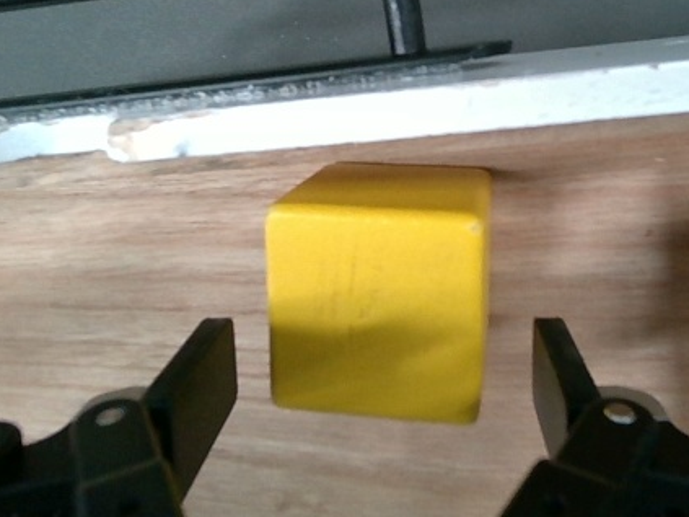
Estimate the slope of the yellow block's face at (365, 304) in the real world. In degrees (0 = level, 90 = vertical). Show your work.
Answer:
Normal (right, down, forward): [-0.25, 0.34, -0.91]
Up: [-0.23, 0.40, -0.89]
Result: 4 deg.
